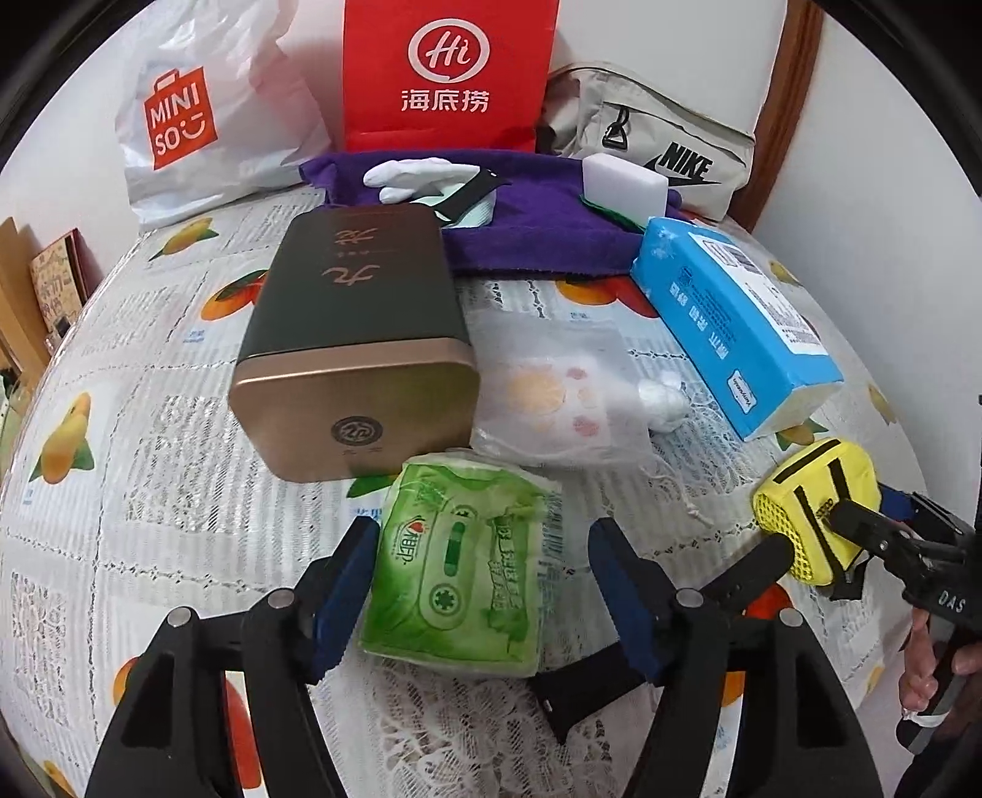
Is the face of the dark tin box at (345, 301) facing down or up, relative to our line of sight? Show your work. Normal (right, down, forward): (0.14, -0.61, -0.78)
Result: Up.
